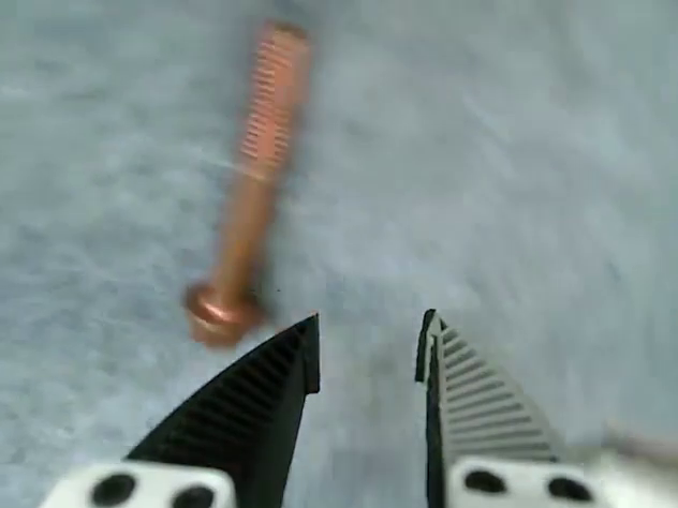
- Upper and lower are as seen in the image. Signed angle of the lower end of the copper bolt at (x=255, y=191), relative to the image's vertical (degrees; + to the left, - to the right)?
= 14
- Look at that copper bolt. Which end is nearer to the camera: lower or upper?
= upper
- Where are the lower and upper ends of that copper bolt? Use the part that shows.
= (x=216, y=346) and (x=295, y=25)
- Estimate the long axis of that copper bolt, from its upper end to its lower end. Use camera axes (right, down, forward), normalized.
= x=-0.30, y=0.84, z=0.46
